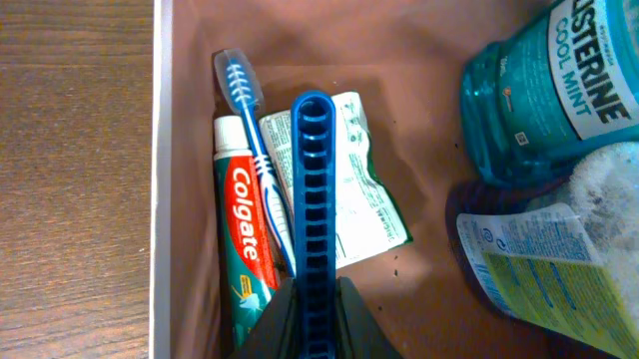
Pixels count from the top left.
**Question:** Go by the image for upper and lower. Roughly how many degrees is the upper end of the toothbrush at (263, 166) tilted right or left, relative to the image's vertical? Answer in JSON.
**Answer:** {"direction": "left", "degrees": 16}

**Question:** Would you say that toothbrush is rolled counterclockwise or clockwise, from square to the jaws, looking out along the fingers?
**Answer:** counterclockwise

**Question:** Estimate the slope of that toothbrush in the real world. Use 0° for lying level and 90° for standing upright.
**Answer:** 2°

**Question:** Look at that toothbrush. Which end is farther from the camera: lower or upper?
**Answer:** the upper end

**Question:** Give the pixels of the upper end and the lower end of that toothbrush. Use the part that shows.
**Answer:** (229, 49) and (295, 276)

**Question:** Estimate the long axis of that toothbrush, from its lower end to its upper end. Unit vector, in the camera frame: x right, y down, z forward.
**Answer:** x=-0.29, y=-0.95, z=0.09

